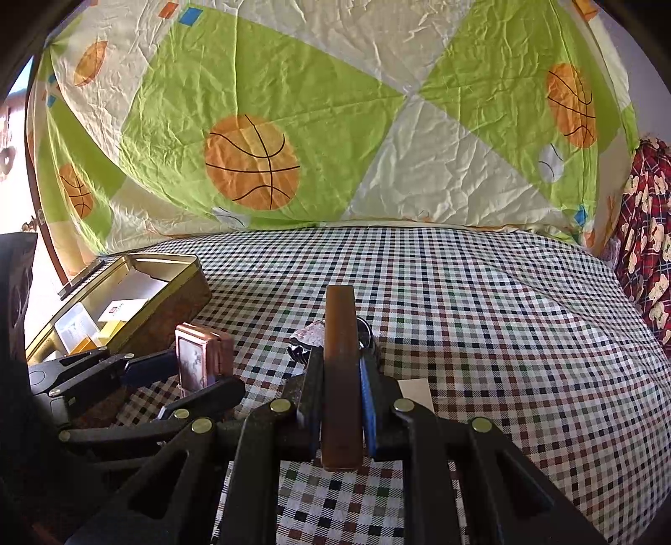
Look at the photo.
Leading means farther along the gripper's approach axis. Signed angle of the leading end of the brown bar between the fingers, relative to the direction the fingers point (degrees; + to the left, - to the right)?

0

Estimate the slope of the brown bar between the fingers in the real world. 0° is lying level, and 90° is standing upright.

6°

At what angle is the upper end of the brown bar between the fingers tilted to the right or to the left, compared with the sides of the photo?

Left by 1°

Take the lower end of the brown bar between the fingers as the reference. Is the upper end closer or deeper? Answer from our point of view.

Deeper

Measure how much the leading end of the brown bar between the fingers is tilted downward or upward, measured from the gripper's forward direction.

Up by 26°

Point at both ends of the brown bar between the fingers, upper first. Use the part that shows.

x=339, y=285 and x=342, y=470

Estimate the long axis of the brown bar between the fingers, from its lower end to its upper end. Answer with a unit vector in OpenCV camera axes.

x=0.00, y=-0.61, z=0.79

